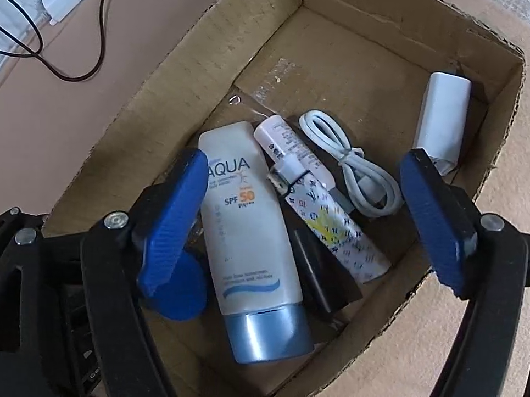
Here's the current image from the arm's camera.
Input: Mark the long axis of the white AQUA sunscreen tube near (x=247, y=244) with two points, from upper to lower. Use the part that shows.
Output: (x=229, y=123) and (x=272, y=361)
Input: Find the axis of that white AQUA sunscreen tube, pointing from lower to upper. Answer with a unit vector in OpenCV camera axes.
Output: [-0.16, -0.95, 0.28]
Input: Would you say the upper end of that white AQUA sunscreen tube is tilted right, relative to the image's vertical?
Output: No
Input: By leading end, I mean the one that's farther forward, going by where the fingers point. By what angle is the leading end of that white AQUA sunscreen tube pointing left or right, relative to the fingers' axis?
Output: 15 degrees left
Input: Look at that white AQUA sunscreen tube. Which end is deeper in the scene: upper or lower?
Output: Upper
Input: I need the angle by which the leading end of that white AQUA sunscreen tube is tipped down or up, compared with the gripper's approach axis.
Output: 37 degrees up
